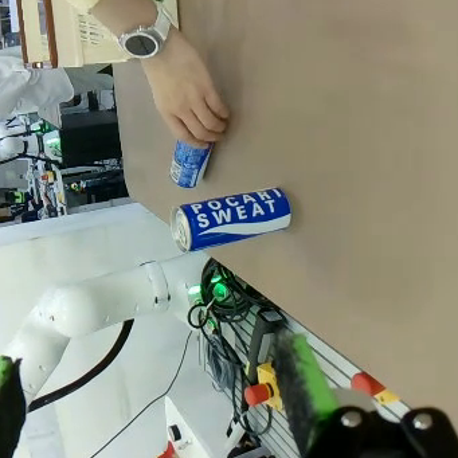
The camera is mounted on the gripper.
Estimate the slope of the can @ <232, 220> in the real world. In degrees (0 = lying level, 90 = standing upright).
87 degrees
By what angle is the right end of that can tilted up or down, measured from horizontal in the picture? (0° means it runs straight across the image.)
Up by 10 degrees
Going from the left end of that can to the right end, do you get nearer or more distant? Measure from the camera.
More distant
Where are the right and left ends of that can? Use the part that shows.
<291, 208> and <172, 230>
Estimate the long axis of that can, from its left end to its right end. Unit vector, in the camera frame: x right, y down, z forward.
x=0.90, y=-0.17, z=0.40
